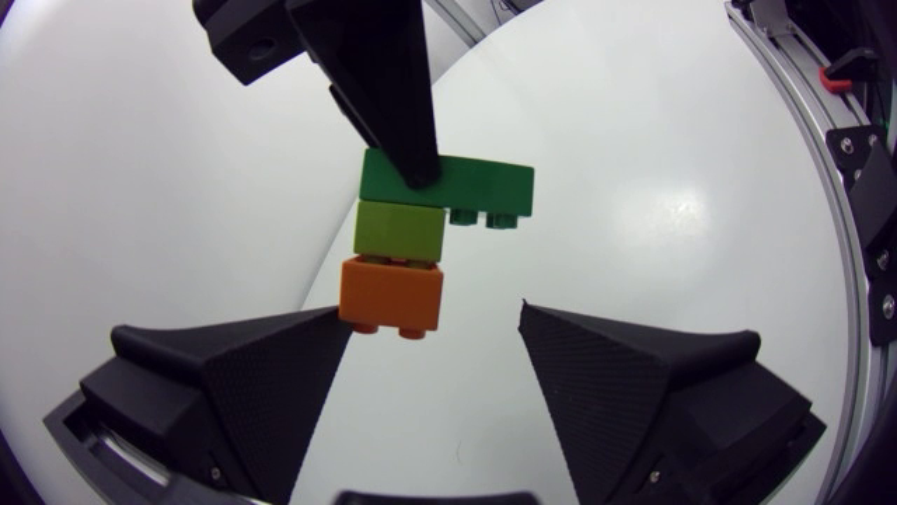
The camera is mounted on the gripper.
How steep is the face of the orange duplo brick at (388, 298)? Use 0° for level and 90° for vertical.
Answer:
60 degrees
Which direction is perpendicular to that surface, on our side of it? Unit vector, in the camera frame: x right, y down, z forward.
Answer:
x=0.09, y=0.04, z=-1.00
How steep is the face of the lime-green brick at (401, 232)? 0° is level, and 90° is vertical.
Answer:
60 degrees
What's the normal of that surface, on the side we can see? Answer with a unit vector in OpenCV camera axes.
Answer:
x=0.11, y=0.04, z=-0.99
